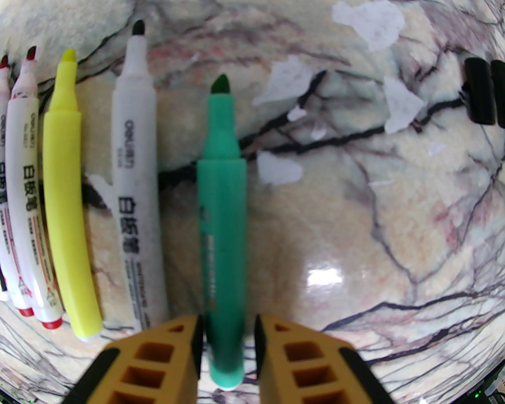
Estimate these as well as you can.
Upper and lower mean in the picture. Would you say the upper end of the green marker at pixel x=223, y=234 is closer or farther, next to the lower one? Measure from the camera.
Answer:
Closer
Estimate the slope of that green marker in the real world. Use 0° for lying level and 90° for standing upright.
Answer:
2 degrees
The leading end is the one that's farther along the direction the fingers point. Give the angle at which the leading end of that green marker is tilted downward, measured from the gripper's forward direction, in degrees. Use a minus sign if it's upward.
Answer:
-71
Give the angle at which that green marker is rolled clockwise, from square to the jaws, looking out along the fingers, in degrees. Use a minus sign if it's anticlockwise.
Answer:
-2
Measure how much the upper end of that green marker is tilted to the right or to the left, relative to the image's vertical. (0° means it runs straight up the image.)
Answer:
To the left by 2 degrees
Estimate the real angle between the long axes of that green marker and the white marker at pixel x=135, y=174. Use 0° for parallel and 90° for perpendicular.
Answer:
0 degrees
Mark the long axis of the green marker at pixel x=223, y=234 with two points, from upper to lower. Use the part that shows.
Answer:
x=219, y=74 and x=228, y=389
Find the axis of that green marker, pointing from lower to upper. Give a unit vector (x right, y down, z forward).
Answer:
x=-0.01, y=-0.98, z=-0.18
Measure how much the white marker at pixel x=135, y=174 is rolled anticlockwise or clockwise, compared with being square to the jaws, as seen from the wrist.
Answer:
Anticlockwise by 2 degrees
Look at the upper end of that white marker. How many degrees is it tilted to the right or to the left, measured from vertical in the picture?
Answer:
To the left by 3 degrees
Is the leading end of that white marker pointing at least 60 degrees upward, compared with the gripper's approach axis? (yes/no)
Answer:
Yes
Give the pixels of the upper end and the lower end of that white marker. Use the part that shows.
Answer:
x=141, y=20 and x=154, y=329
